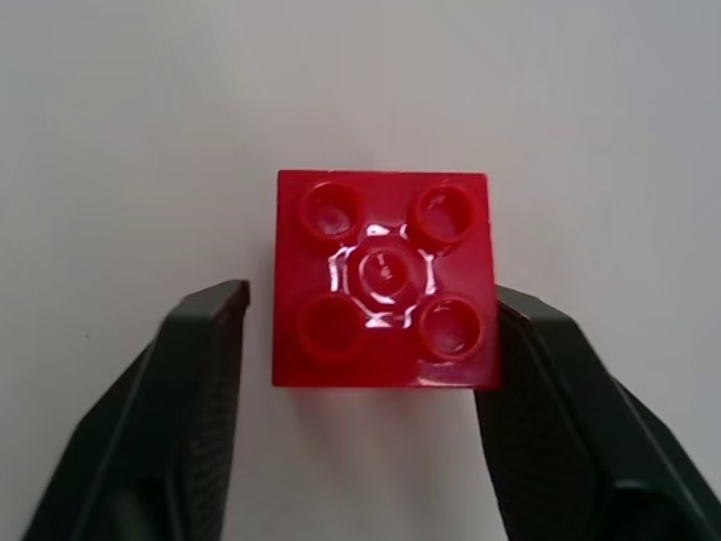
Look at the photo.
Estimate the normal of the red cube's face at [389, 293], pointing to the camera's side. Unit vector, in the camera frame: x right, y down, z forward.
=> [0.15, -0.18, -0.97]
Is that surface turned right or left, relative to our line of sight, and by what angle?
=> 12° right
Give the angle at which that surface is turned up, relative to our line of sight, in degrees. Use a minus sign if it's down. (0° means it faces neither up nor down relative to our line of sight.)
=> 8
